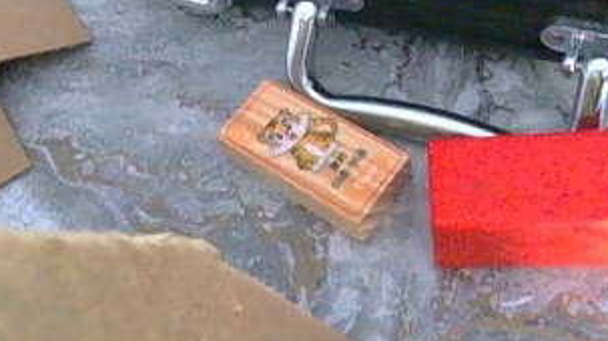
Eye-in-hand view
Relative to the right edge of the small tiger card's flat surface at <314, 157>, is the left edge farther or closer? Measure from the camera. farther
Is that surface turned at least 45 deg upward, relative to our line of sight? no
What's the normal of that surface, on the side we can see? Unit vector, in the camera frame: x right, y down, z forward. x=-0.17, y=-0.48, z=-0.86
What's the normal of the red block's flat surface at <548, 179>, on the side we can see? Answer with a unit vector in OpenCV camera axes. x=-0.17, y=-0.47, z=-0.87
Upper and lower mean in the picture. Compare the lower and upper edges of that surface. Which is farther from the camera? the upper edge
